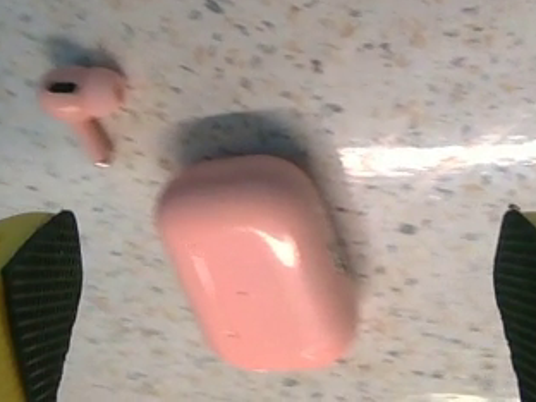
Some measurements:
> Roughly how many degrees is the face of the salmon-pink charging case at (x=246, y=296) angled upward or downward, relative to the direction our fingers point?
8° up.
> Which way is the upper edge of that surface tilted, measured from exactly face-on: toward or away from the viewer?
Toward.
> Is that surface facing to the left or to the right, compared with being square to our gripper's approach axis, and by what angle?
17° left.
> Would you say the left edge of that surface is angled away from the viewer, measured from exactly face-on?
Yes.
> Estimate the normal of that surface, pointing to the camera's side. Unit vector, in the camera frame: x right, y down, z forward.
[-0.30, 0.55, -0.78]
